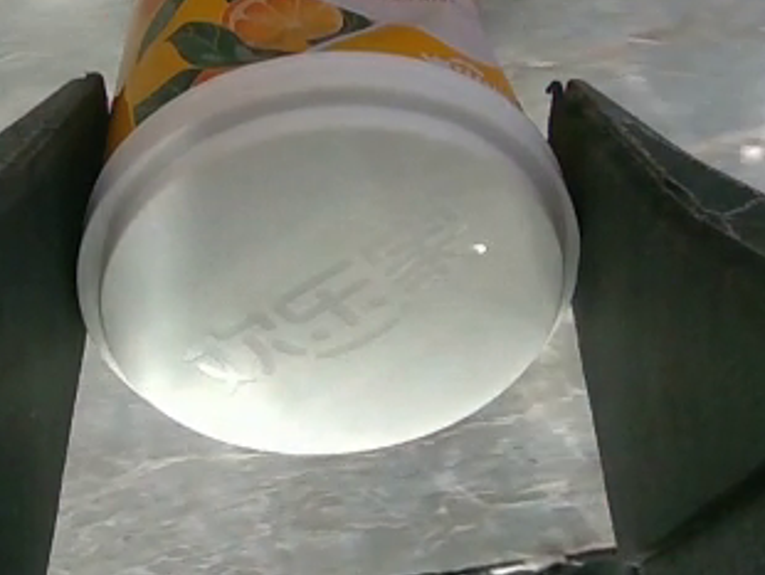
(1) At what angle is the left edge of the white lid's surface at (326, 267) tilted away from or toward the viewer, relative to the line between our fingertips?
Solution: 5° toward
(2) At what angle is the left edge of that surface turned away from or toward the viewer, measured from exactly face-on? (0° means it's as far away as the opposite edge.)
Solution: 6° toward
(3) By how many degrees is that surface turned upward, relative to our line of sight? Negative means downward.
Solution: -42
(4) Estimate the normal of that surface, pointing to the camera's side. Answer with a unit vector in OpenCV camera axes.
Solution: (0.13, 0.68, -0.72)
